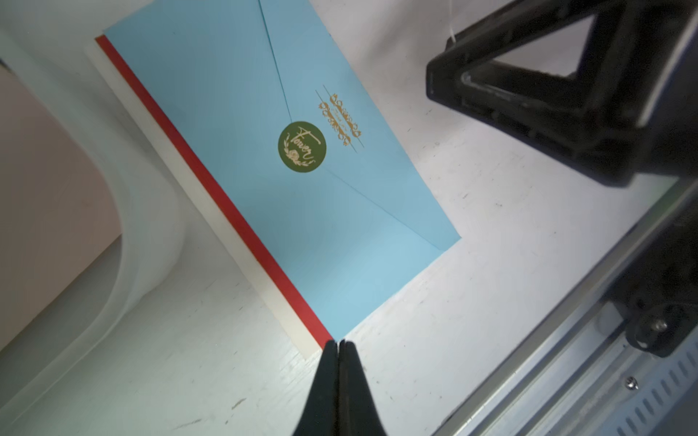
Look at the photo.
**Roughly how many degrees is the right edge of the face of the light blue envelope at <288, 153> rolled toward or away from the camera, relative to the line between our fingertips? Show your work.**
Normal (right, down, forward): [0.15, 0.06, -0.99]
Line between the fingertips: [1.00, 0.00, 0.01]
Result: Away by 8°

